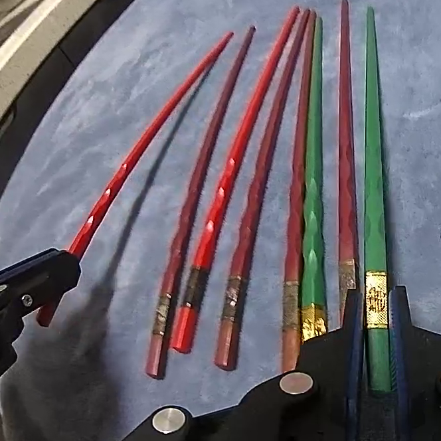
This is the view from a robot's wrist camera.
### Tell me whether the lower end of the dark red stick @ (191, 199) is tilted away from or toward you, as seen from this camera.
Toward me

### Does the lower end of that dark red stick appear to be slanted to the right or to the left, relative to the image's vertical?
To the left

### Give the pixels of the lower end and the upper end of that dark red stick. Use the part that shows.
(152, 377) and (253, 27)

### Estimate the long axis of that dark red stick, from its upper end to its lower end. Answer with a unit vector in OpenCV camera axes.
[-0.22, 0.88, -0.43]

